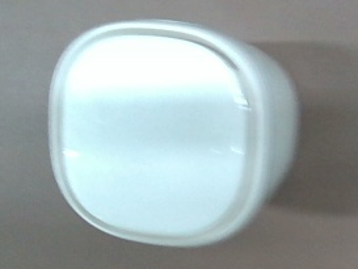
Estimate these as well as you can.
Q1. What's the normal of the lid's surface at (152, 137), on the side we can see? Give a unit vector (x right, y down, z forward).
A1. [-0.39, 0.13, -0.91]

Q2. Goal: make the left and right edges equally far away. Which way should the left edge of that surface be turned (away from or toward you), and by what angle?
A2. turn it 26 degrees toward me

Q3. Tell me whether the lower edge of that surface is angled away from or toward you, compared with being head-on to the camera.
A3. away

